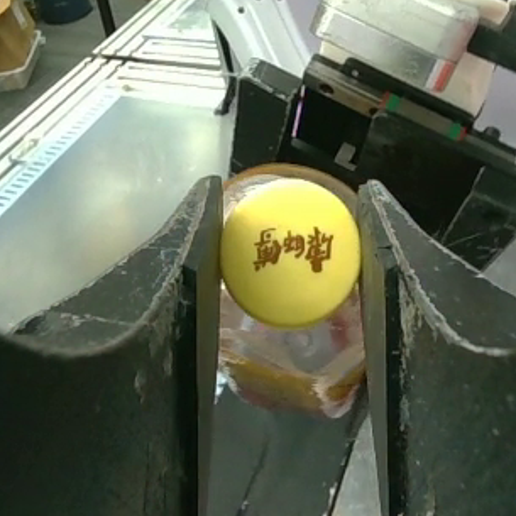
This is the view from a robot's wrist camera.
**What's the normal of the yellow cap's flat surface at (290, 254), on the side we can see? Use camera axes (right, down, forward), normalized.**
x=-0.05, y=0.07, z=-1.00

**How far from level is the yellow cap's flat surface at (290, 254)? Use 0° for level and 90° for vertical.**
47 deg.

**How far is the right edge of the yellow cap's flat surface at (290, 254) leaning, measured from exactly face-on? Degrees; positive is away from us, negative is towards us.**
0

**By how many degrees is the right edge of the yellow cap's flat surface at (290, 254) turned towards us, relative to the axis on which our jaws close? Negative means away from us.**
-1

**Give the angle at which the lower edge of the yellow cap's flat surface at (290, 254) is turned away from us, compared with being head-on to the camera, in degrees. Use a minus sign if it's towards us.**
4

